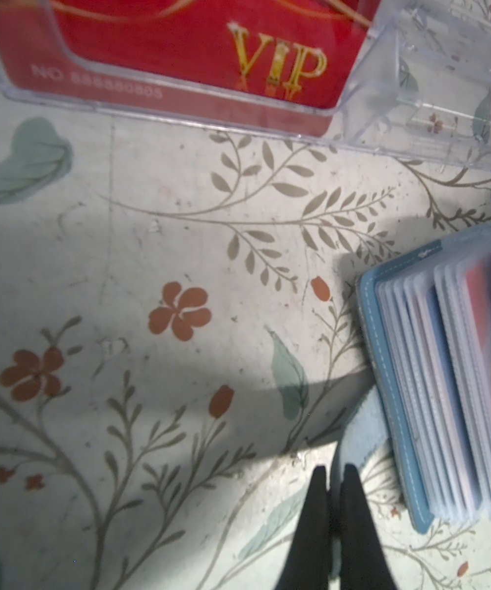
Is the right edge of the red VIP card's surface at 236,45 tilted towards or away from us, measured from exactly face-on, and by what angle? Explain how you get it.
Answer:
Normal (right, down, forward): x=0.23, y=0.86, z=-0.46
Result: 12 deg away from us
